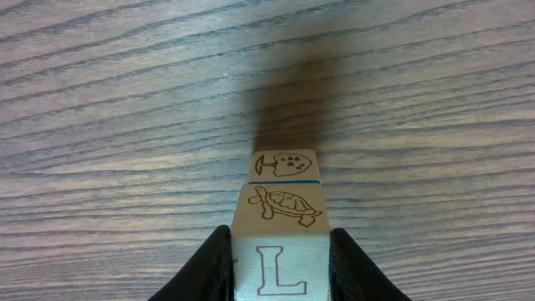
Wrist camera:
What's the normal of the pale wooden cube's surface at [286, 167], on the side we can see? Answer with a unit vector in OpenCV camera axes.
x=-0.06, y=-0.90, z=-0.43

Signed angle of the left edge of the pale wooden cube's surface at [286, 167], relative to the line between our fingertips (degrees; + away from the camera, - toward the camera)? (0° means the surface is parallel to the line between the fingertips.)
2

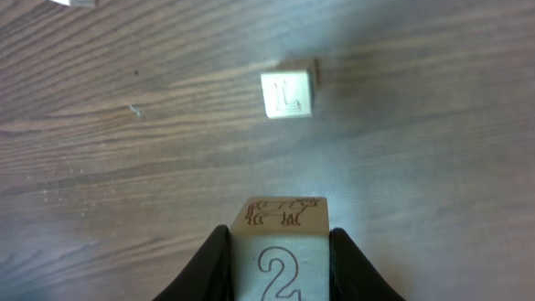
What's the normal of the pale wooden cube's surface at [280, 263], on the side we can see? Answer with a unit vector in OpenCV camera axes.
x=-0.10, y=0.05, z=-0.99

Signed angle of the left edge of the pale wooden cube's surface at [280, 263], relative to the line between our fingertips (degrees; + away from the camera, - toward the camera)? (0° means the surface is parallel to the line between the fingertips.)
1

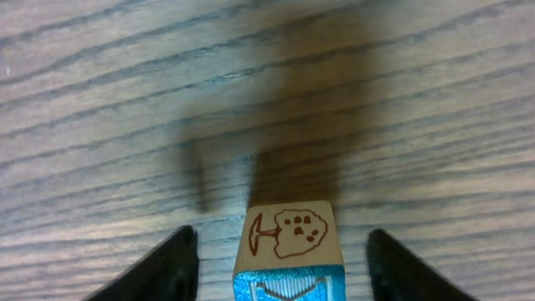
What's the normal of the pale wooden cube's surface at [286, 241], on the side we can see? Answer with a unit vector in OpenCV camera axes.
x=-0.13, y=-0.86, z=-0.50

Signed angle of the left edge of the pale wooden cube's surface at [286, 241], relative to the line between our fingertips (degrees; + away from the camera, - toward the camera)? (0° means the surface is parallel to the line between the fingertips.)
5

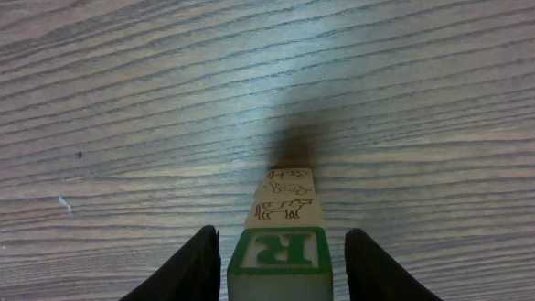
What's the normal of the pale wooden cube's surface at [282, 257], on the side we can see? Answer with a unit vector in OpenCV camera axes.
x=-0.04, y=-0.98, z=-0.20

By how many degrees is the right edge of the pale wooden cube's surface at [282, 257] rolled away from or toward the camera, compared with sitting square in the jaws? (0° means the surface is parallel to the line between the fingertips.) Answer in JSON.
{"direction": "toward", "degrees": 2}

